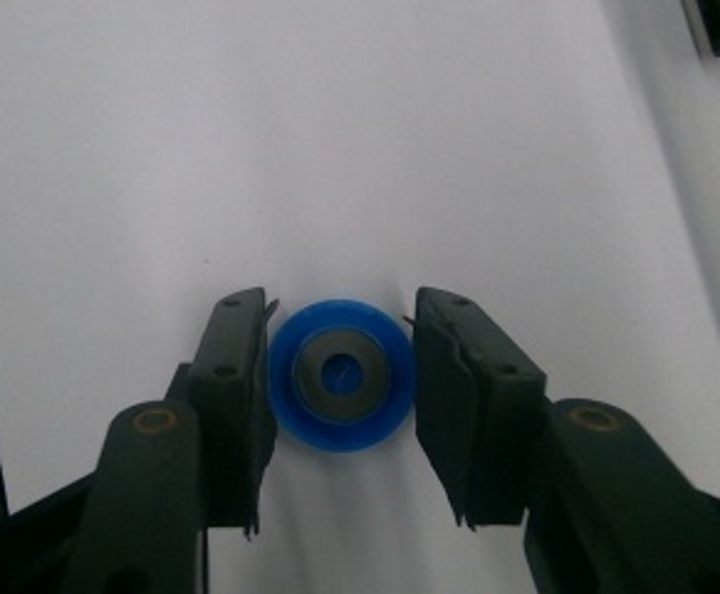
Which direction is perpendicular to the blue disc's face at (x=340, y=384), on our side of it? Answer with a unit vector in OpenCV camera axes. [0.08, 0.02, -1.00]
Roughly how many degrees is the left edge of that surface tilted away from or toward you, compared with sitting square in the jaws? Away from me by 3 deg
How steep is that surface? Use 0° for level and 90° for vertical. 8 deg
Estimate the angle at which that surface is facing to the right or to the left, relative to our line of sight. To the right by 2 deg
